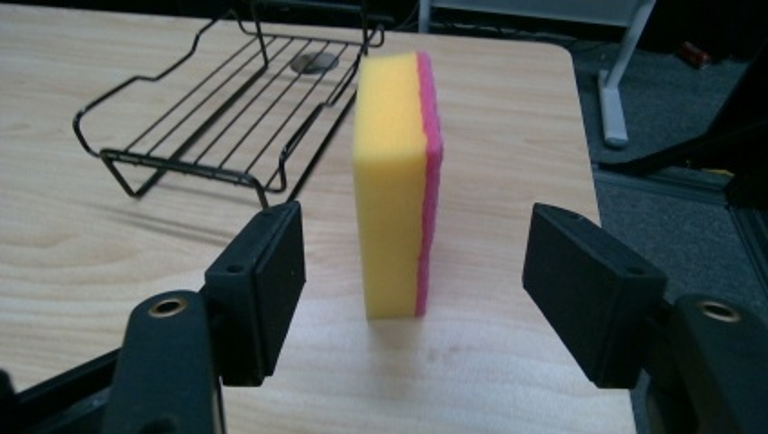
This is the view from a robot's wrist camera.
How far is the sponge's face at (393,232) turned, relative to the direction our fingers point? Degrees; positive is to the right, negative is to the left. 3
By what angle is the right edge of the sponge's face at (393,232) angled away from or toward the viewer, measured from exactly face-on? 6 degrees away from the viewer
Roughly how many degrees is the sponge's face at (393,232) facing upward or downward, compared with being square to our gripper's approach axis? 31 degrees downward
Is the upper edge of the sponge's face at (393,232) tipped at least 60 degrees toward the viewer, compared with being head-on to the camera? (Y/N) N
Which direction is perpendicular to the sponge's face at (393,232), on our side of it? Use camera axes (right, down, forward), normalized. x=0.05, y=0.74, z=-0.67
